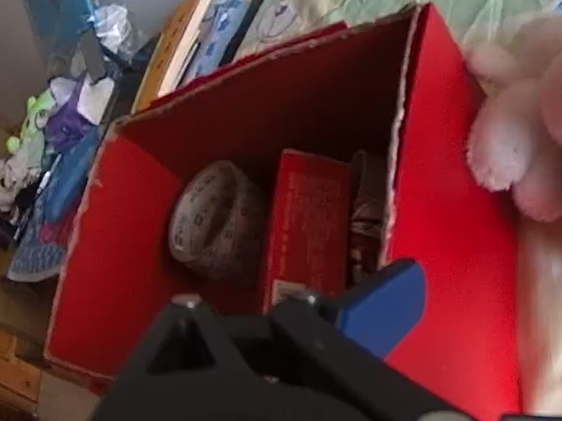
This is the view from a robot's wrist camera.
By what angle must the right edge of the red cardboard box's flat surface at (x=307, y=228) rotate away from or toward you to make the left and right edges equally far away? Turn it 10 deg toward me.
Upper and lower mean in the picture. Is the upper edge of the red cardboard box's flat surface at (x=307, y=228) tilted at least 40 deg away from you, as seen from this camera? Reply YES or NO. NO
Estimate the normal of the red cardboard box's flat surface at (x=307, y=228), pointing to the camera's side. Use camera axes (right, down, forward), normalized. x=0.12, y=-0.46, z=-0.88
